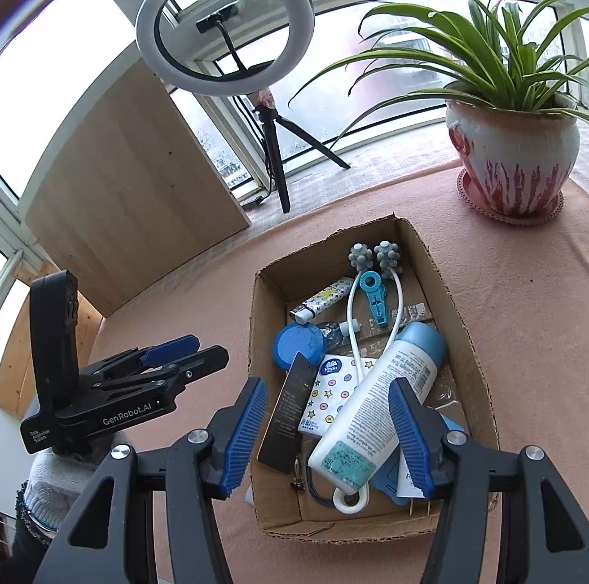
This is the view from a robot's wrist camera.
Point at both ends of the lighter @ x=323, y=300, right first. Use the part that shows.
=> x=353, y=279 and x=294, y=320
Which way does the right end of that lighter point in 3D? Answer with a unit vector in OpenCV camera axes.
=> [0.75, -0.46, 0.48]
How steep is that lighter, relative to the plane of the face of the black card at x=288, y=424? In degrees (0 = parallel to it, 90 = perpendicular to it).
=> 15 deg
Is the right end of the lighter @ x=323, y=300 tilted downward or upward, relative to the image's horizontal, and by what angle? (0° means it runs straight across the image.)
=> 34 deg up
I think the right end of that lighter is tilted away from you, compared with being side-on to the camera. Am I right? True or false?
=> True
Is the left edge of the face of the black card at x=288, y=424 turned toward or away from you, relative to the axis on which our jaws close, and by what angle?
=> 55 deg toward
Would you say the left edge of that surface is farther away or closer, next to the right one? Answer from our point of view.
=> Closer
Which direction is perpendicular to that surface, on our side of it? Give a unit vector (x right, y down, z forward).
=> [0.75, -0.05, -0.66]
